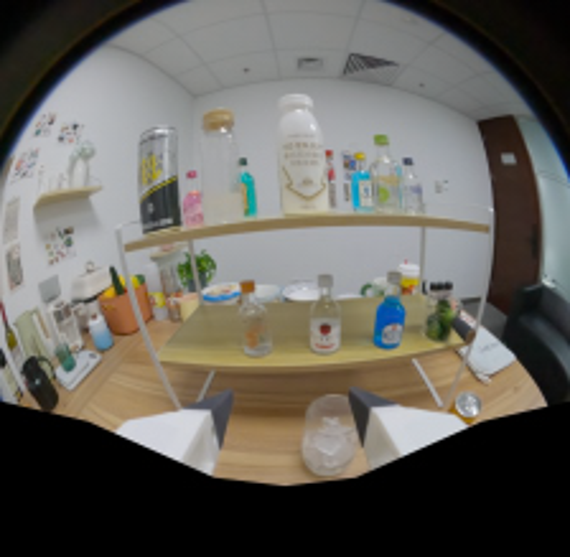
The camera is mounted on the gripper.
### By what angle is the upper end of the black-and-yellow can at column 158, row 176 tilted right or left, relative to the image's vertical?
2° left.

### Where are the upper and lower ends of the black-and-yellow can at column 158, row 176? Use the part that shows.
column 159, row 127 and column 163, row 228

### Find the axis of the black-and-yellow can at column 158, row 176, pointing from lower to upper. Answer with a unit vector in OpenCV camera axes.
[-0.09, -0.96, -0.28]

